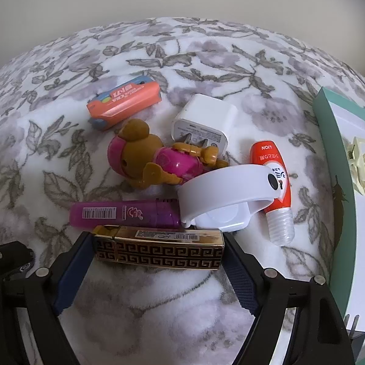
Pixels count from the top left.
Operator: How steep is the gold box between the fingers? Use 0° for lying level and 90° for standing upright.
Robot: 1 degree.
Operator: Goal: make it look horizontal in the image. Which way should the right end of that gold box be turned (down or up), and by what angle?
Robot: Turn it 6 degrees up.
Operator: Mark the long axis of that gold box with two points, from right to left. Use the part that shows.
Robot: <223, 252> and <91, 239>
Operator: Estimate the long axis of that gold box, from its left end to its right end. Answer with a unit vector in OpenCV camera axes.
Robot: [1.00, 0.05, -0.02]
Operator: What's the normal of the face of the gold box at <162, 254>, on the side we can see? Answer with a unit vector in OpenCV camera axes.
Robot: [-0.03, 0.30, -0.96]
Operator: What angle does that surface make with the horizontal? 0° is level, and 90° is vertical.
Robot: 41 degrees.
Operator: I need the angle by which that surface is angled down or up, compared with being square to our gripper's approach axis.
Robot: 3 degrees down.
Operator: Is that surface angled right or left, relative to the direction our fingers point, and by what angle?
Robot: 10 degrees left.
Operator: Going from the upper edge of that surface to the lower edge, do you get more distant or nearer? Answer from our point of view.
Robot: More distant.
